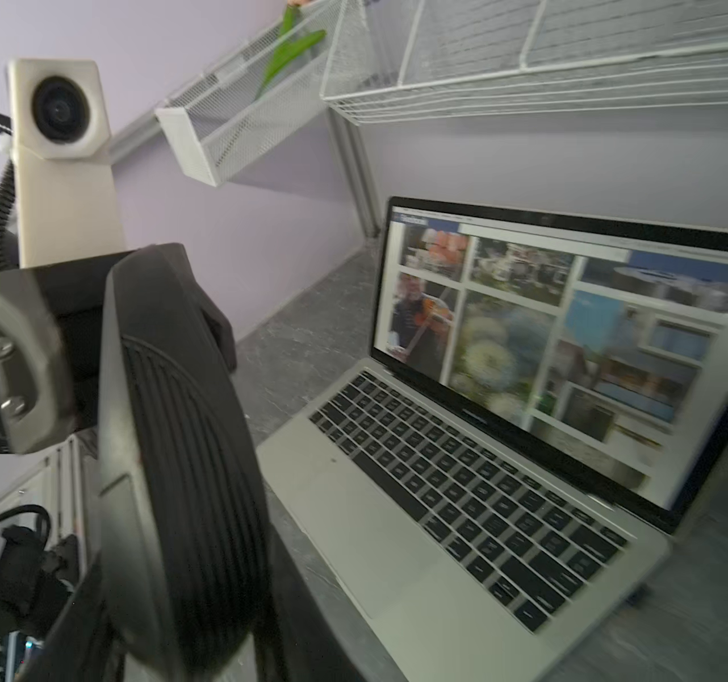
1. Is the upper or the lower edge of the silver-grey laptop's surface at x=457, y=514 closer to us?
Lower
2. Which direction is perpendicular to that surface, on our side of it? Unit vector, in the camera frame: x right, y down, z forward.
x=-0.19, y=-0.69, z=-0.69
